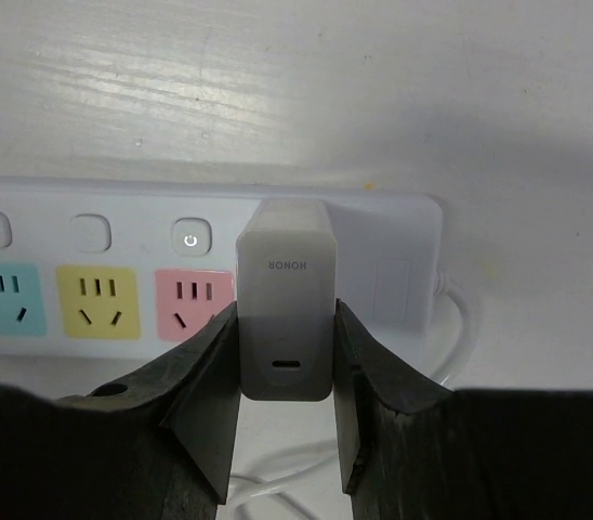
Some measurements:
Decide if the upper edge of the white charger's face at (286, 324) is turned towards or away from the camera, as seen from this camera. towards the camera
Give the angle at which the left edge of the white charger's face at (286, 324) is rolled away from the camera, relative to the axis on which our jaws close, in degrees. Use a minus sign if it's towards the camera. -3
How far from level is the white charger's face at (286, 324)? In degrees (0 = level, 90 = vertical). 5°
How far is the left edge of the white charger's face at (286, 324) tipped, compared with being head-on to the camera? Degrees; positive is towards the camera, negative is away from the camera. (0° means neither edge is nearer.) 0
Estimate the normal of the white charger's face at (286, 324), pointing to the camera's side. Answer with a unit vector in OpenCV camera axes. (0.02, 0.25, -0.97)
